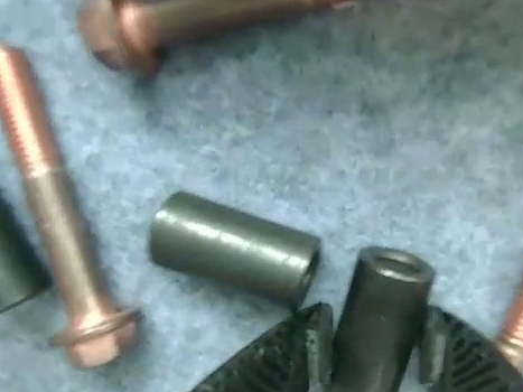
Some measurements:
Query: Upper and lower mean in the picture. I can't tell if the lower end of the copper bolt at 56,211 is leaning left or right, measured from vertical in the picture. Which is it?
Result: right
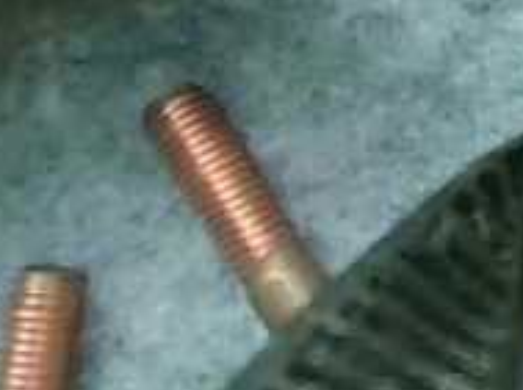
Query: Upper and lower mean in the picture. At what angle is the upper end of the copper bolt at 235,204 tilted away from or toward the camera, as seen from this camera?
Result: 10 degrees away
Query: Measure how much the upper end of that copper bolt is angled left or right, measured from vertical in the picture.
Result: 33 degrees left
